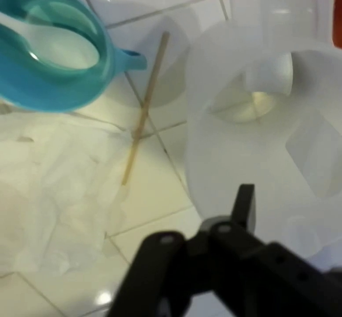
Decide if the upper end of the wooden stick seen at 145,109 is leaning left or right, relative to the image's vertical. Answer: Right
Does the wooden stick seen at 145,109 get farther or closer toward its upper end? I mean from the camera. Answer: Closer
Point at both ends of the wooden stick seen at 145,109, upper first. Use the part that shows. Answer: 166,31 and 124,185
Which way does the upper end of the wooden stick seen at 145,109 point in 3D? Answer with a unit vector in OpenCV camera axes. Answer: [0.26, -0.85, -0.46]
